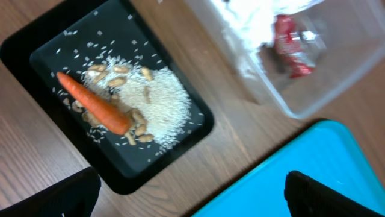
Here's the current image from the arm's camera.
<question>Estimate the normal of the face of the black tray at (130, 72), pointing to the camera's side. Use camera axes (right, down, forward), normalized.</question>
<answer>(0.11, 0.06, -0.99)</answer>
